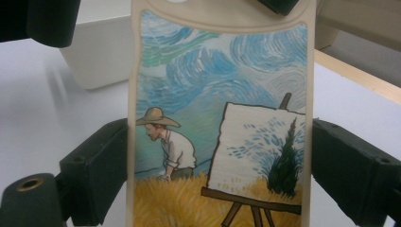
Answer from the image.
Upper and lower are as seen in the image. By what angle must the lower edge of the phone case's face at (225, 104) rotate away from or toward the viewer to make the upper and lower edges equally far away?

Turn it away from the viewer by 4 degrees

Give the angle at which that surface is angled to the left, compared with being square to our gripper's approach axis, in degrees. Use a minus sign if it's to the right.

0

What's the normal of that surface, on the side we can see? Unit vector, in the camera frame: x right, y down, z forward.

(0.01, -0.03, -1.00)

